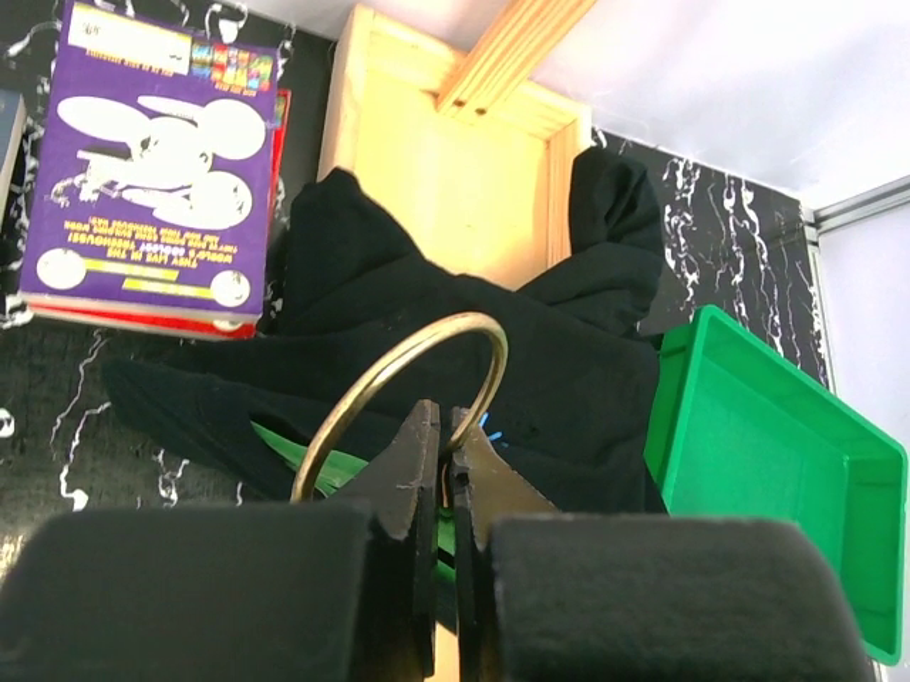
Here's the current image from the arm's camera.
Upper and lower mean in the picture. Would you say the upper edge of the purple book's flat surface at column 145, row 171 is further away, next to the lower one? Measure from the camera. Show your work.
Normal (right, down, forward): [0.44, -0.20, -0.87]
Result: yes
